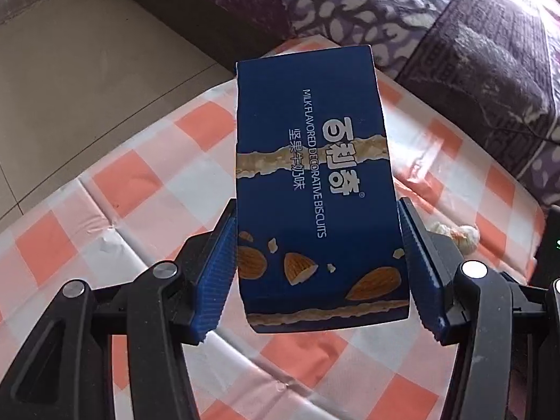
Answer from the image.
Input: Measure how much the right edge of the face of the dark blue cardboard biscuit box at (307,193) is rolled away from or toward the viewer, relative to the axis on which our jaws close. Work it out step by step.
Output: Normal (right, down, forward): x=-0.19, y=-0.13, z=-0.97
Line between the fingertips: x=0.99, y=0.02, z=-0.11
Result: 5 degrees toward the viewer
